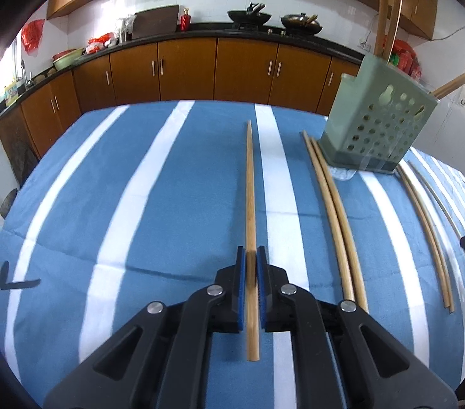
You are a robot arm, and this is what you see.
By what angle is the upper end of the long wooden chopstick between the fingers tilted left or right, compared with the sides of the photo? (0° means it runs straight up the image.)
1° left
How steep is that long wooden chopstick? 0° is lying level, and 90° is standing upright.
2°
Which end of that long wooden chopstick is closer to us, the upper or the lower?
the lower end
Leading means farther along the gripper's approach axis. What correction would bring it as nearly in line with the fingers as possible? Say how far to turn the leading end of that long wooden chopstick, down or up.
turn it 35° down
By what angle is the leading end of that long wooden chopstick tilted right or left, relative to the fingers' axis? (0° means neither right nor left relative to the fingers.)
1° left
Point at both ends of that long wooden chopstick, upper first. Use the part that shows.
x=249, y=120 and x=253, y=361
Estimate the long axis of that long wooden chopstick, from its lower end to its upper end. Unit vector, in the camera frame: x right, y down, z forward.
[0.05, -0.76, 0.65]
